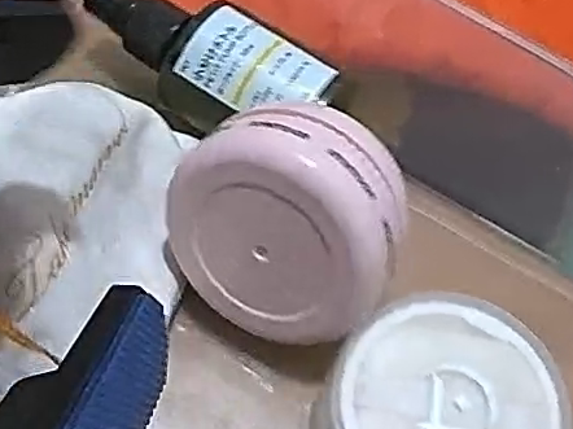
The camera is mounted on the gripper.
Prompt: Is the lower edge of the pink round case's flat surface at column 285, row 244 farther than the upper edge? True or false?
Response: true

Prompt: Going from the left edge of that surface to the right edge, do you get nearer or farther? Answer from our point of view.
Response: nearer

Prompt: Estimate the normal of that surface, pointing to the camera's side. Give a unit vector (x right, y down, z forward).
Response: (-0.41, 0.47, -0.78)

